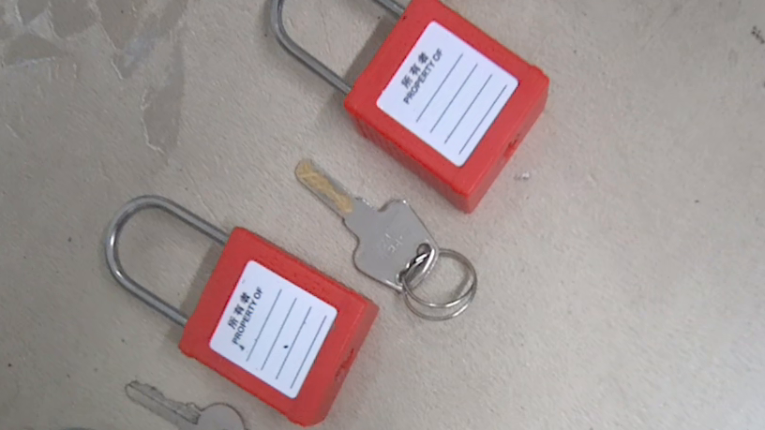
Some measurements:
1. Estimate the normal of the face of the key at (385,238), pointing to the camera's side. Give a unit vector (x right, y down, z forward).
[-0.22, -0.20, -0.95]
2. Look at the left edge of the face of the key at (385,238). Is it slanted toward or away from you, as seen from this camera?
away from me
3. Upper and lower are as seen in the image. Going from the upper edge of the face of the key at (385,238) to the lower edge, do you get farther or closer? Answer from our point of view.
closer
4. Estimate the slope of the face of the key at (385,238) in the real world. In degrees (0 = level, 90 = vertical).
3°
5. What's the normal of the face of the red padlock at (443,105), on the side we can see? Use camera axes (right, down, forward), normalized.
[-0.18, -0.23, -0.96]
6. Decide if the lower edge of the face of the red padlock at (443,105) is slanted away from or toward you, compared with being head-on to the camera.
toward me
